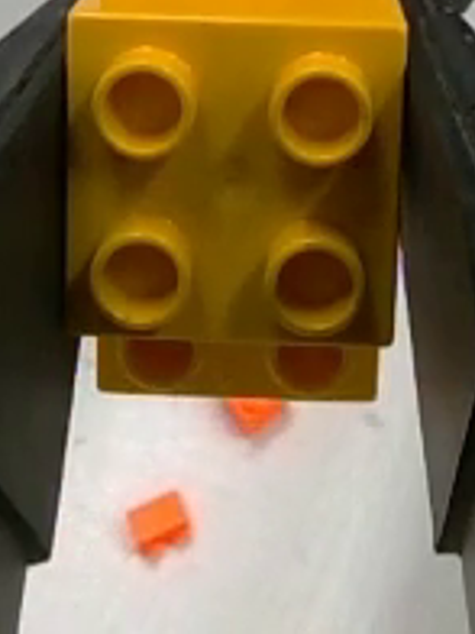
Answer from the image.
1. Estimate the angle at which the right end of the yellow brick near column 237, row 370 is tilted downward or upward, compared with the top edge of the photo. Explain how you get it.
Ends: right column 376, row 376; left column 97, row 364
Result: Downward by 2 deg
